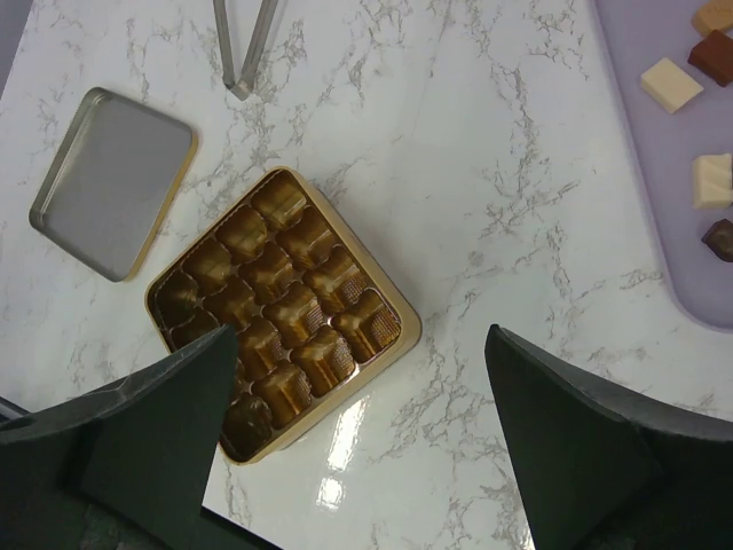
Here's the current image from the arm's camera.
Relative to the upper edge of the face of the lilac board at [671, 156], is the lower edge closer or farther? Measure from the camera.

closer

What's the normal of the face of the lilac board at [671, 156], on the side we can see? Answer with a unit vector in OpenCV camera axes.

x=-0.32, y=-0.15, z=-0.94

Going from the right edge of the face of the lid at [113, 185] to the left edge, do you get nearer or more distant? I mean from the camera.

more distant

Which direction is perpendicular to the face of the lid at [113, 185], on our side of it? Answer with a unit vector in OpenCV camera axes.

x=-0.32, y=-0.15, z=-0.93

